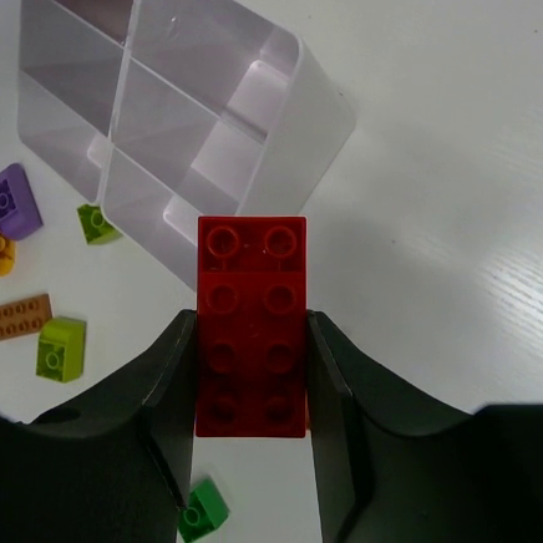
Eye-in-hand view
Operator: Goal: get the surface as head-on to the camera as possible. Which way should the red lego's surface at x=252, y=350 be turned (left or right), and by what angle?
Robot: 0 degrees
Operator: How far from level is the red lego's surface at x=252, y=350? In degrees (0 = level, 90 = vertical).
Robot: 24 degrees
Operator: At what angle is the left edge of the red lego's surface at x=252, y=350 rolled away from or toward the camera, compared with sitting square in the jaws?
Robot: toward the camera by 1 degree
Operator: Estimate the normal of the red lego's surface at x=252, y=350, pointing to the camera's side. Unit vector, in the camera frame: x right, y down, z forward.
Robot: x=0.04, y=0.02, z=-1.00
